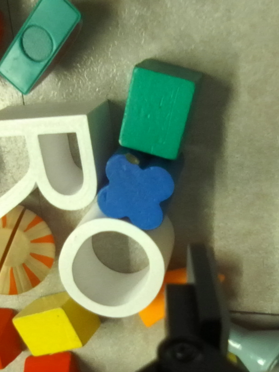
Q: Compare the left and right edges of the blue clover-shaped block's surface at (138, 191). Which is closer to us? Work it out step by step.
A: Normal (right, down, forward): (-0.23, 0.34, -0.91)
Result: right
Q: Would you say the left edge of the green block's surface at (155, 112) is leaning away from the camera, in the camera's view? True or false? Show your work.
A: Normal (right, down, forward): (-0.23, 0.32, -0.92)
Result: true
